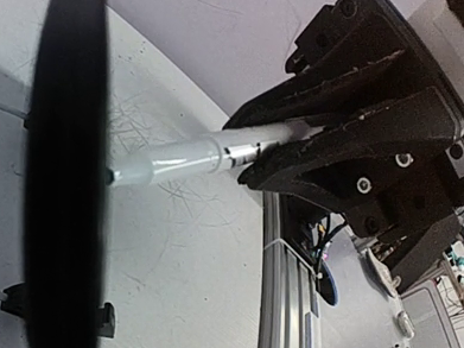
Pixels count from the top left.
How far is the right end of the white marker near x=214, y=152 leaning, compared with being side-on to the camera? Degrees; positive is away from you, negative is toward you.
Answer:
42
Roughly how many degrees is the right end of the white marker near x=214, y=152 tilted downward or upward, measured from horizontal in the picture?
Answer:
upward by 15°
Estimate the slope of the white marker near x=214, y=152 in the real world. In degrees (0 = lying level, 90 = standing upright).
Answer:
26°
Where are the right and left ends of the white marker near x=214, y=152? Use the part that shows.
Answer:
x=318, y=124 and x=110, y=179
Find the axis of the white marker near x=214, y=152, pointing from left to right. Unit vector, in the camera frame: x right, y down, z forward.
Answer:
(0.73, -0.23, 0.64)
